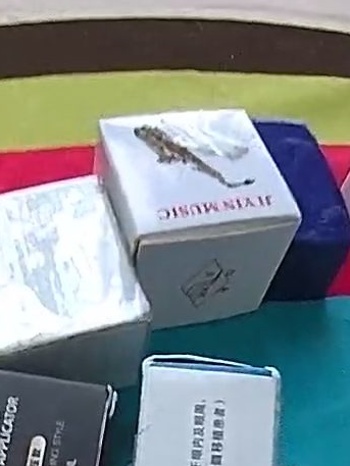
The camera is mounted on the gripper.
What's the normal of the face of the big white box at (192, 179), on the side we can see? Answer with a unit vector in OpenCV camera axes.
(0.14, -0.61, -0.78)
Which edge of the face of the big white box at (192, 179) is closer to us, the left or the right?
The left edge
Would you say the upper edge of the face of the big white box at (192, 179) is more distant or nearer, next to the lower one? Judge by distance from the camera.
More distant
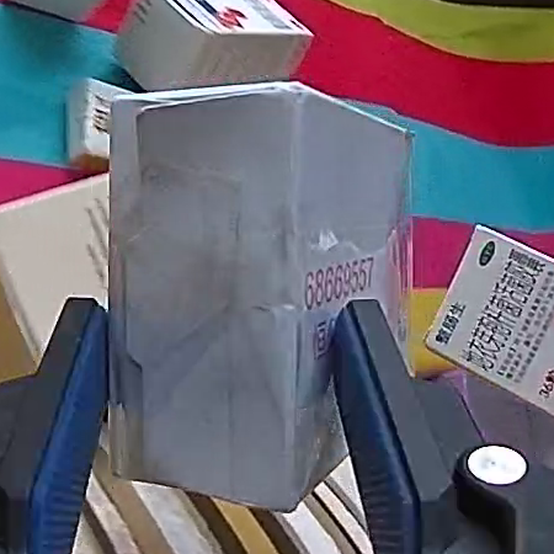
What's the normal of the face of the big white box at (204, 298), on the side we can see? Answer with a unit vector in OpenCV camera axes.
(-0.32, 0.10, -0.94)
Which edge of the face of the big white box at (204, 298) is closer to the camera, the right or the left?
The right edge
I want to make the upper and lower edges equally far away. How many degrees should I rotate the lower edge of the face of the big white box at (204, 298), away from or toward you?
Turn it toward me by 8 degrees
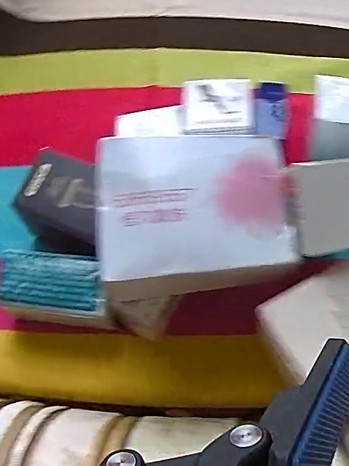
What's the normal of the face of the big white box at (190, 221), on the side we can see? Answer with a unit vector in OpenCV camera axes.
(0.04, -0.37, -0.93)
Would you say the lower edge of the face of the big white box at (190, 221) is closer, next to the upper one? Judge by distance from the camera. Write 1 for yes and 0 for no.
1
